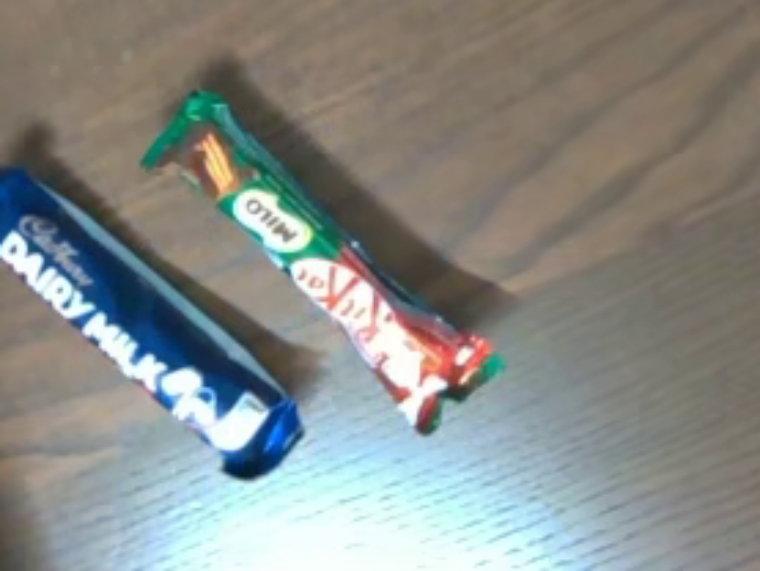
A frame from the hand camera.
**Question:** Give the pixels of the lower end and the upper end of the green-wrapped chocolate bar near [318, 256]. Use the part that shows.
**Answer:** [467, 406] and [174, 110]

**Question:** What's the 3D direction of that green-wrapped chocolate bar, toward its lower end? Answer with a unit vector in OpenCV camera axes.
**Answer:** (0.71, 0.70, 0.00)

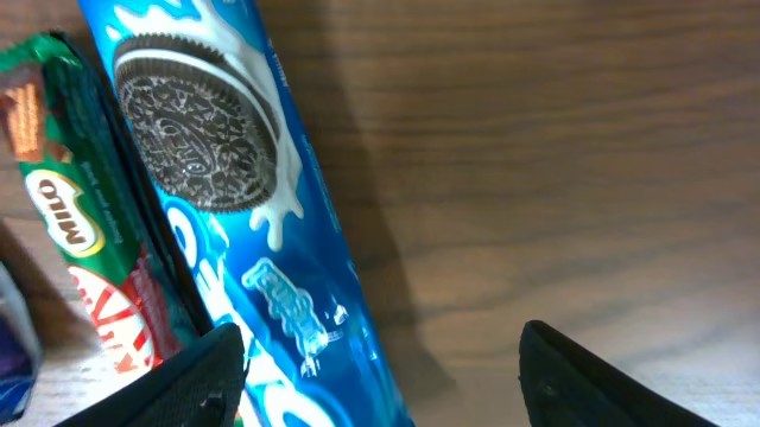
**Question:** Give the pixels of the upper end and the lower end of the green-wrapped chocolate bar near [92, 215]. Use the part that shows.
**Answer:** [20, 35] and [151, 368]

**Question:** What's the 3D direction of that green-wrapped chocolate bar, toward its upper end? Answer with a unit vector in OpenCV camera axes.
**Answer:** (-0.31, -0.95, -0.08)

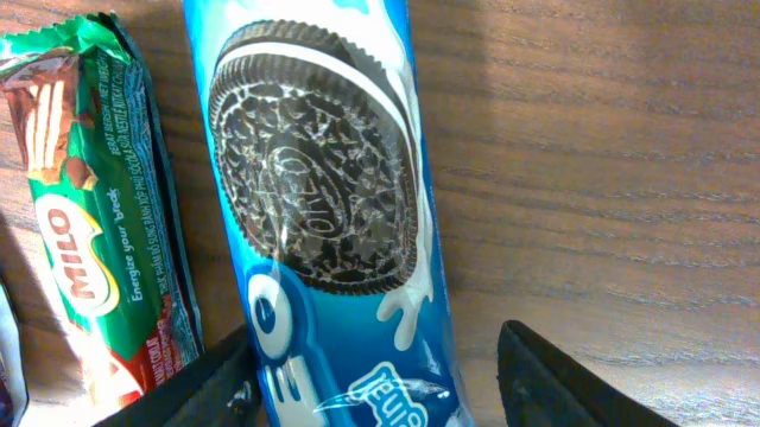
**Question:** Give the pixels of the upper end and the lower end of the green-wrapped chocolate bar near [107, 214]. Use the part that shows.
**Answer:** [52, 10] and [156, 394]

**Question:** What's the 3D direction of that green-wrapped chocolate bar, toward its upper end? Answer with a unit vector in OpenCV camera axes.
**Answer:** (-0.21, -0.97, -0.08)

